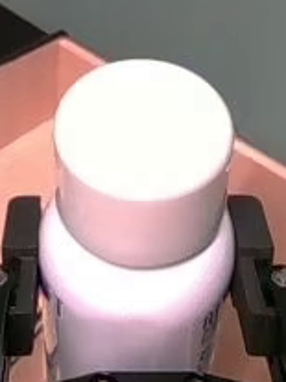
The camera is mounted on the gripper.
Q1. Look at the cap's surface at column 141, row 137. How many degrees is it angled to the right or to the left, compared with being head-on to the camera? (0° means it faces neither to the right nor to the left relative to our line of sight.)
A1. 2° right

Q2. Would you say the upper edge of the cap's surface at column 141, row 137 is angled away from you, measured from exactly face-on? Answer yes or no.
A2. Yes

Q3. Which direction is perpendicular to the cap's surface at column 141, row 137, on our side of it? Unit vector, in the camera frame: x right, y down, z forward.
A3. x=0.03, y=-0.61, z=-0.79

